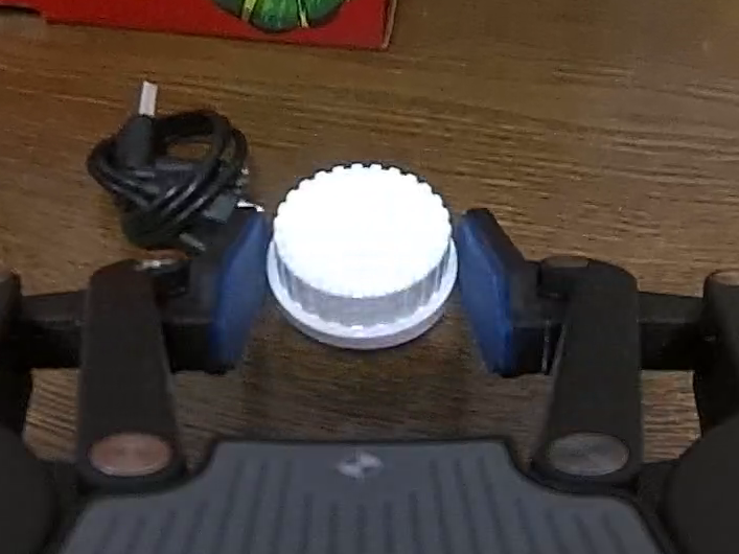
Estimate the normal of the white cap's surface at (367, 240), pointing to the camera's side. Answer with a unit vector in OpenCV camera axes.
[-0.02, -0.63, -0.78]

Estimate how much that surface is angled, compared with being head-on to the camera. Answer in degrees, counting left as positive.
1

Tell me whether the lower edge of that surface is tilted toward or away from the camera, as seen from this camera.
toward

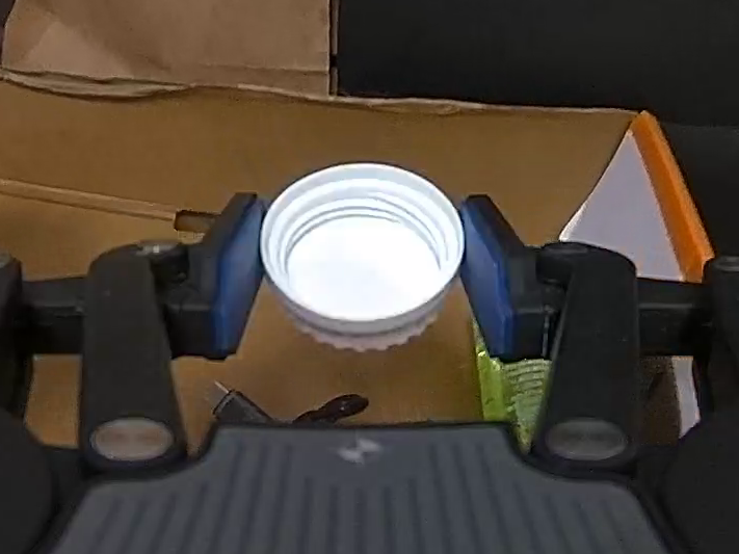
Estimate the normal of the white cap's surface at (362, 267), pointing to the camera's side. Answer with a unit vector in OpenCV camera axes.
[0.02, -0.46, -0.89]

